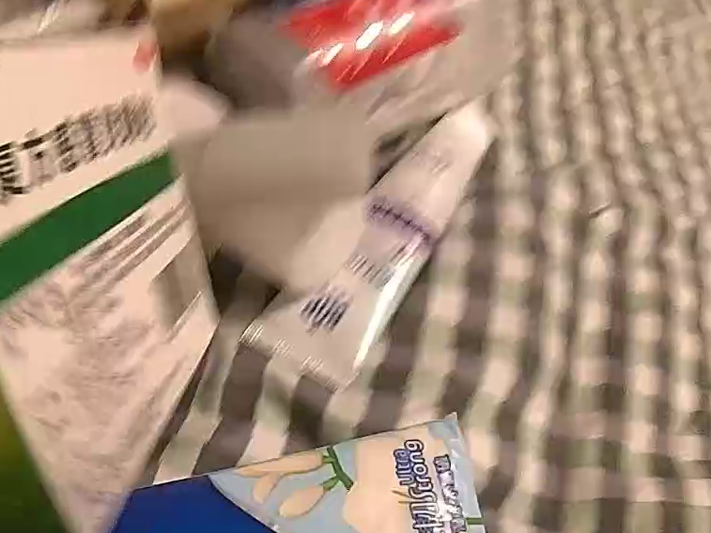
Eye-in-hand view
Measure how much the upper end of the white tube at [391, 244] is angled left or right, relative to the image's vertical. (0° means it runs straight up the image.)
Right by 34°.
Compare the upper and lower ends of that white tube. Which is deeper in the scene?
Upper.
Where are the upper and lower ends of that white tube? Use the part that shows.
[483, 108] and [300, 382]
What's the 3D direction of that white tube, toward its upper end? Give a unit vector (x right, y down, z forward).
[0.49, -0.73, 0.48]
